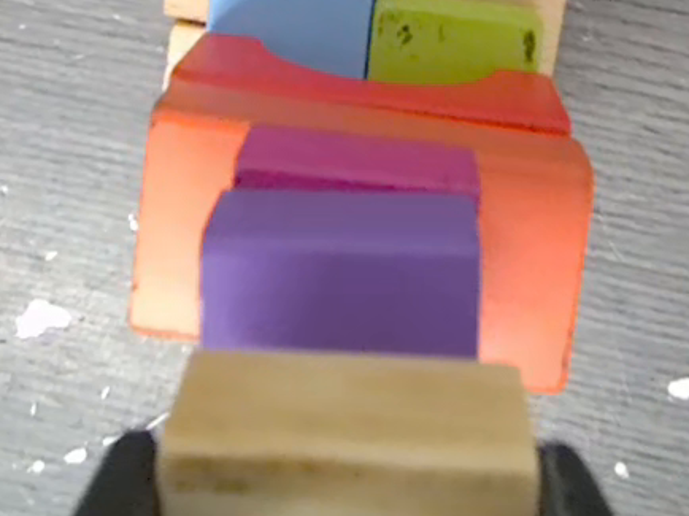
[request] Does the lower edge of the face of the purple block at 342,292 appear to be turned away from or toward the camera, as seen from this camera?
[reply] away
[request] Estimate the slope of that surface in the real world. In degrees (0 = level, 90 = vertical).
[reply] 9°
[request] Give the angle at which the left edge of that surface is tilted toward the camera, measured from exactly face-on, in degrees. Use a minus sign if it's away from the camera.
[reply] -4
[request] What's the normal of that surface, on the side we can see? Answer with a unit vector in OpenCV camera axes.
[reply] x=-0.06, y=0.24, z=-0.97
